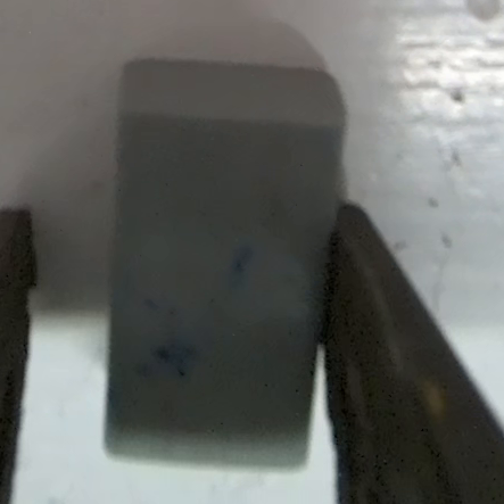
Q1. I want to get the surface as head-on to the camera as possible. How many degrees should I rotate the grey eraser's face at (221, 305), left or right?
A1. turn it 1 degree left

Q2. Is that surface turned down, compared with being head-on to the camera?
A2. yes

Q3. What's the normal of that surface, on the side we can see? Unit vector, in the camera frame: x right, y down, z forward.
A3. x=0.05, y=0.55, z=-0.83

